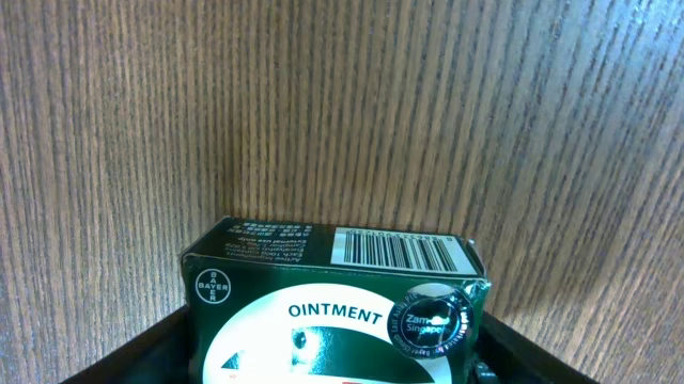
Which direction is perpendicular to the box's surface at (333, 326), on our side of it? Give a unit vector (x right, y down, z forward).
(-0.05, 0.13, -0.99)

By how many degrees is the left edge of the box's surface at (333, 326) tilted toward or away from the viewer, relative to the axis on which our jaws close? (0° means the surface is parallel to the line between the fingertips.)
3 deg away

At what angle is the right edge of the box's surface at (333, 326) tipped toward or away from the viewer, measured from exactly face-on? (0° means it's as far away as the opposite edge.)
4 deg toward

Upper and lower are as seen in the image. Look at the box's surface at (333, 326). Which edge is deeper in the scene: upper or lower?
lower

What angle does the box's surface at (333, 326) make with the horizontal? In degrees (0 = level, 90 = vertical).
9 deg

